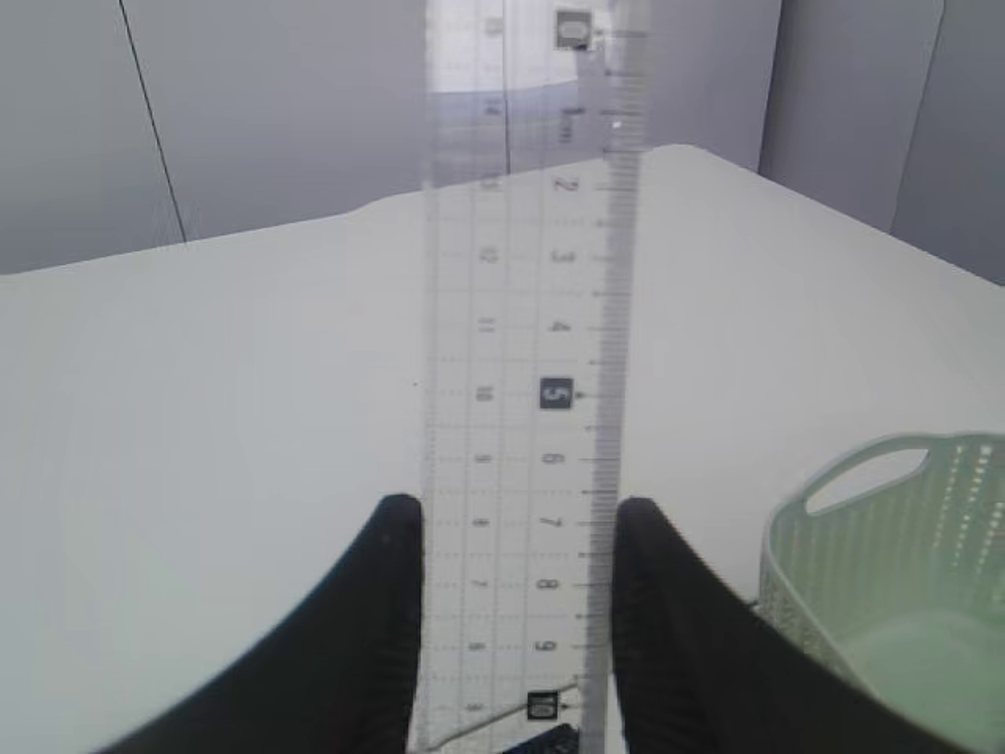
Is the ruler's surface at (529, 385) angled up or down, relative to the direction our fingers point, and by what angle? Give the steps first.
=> Normal (right, down, forward): (0.02, 0.21, -0.98)
Fingers: (0.01, -0.39, 0.92)
Result: Up by 11 degrees.
